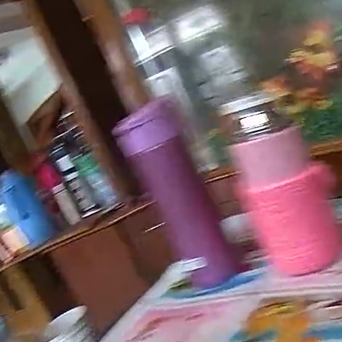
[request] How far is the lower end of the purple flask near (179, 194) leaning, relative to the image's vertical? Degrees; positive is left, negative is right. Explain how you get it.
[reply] Ends: lower (222, 282); upper (135, 107)
Result: -26
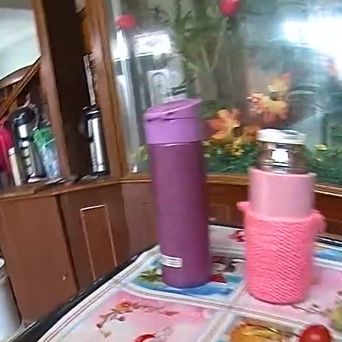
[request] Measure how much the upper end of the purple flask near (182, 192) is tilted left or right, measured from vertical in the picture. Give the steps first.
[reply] Ends: upper (172, 98); lower (189, 288)
Result: left by 5°
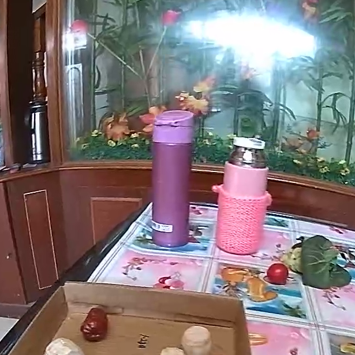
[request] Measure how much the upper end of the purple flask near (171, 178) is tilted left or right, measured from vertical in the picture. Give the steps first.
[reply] Ends: upper (174, 110); lower (168, 247)
Result: right by 2°
